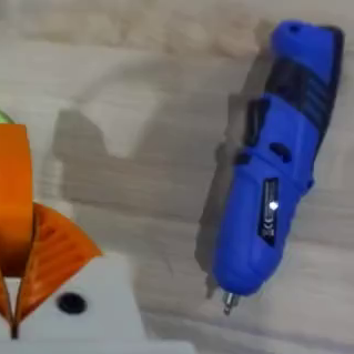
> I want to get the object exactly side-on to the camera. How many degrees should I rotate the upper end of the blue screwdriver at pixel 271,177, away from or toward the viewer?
0°
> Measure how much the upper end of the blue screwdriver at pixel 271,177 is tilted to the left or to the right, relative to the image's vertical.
18° to the right
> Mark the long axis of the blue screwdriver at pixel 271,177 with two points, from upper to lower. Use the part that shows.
321,21 and 227,314
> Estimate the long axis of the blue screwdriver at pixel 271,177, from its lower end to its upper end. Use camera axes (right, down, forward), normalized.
[0.24, -0.97, -0.05]
